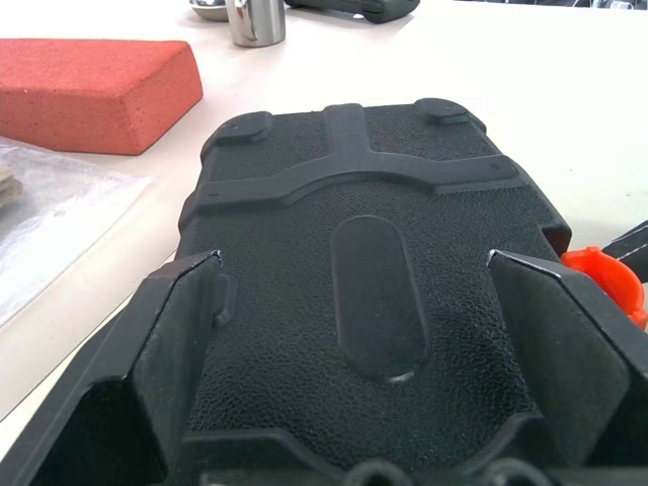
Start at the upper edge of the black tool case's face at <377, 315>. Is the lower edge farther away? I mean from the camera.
no
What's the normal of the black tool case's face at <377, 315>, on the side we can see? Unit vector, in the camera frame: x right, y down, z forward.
x=-0.08, y=-0.73, z=-0.68
